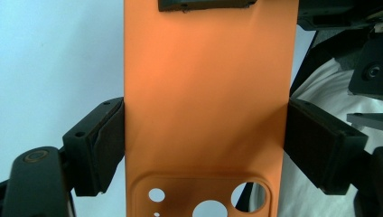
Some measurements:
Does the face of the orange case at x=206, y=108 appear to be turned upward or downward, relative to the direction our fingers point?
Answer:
up
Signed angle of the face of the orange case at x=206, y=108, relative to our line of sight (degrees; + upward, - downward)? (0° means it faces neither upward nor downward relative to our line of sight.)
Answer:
-7
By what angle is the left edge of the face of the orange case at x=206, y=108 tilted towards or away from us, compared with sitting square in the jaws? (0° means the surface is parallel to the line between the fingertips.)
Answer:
1 degree towards
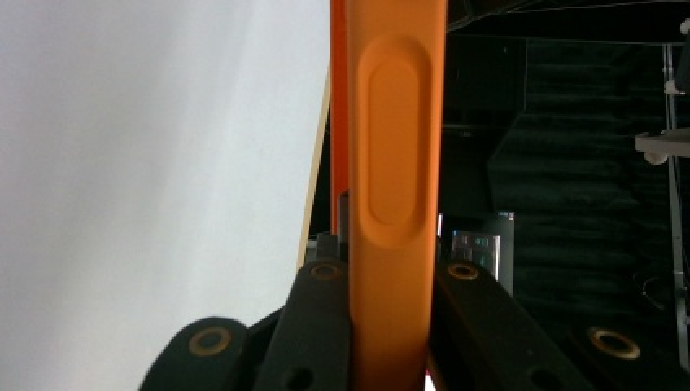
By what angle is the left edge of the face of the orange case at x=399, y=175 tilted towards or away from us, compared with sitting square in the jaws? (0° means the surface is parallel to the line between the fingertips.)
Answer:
1 degree towards
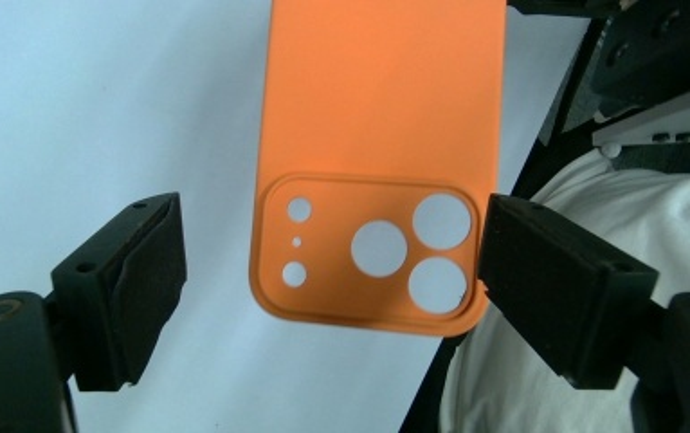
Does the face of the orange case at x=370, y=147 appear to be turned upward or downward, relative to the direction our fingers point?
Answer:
up
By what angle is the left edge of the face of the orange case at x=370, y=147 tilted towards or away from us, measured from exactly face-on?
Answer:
4 degrees towards
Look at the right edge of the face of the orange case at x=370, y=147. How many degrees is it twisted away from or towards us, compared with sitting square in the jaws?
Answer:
5 degrees towards
